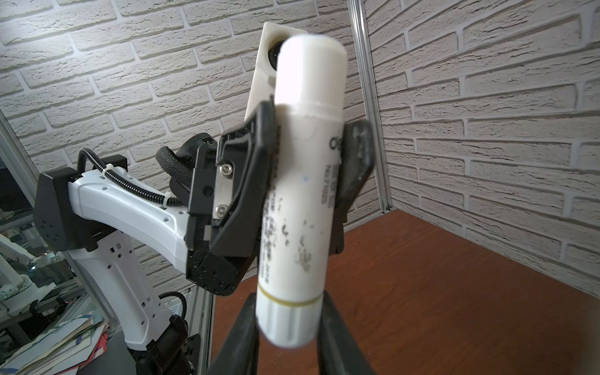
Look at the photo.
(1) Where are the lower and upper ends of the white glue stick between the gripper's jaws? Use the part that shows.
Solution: (x=287, y=348) and (x=315, y=35)
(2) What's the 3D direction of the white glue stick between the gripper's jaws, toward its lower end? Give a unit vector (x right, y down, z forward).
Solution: [-0.09, 0.99, 0.15]
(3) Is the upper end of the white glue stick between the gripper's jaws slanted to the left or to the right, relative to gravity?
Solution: right
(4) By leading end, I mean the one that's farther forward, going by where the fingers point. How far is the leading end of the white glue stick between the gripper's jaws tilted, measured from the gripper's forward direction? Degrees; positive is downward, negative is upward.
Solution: -71
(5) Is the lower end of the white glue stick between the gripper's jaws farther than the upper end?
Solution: yes
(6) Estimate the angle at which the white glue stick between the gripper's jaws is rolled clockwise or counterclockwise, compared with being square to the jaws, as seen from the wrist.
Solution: 5° CW
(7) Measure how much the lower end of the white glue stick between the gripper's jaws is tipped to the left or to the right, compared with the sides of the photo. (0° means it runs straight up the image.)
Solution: 5° left
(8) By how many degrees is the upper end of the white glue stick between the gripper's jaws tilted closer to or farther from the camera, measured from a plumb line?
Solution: 9° farther
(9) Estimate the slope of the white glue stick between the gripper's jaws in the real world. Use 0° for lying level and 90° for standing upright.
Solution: 68°
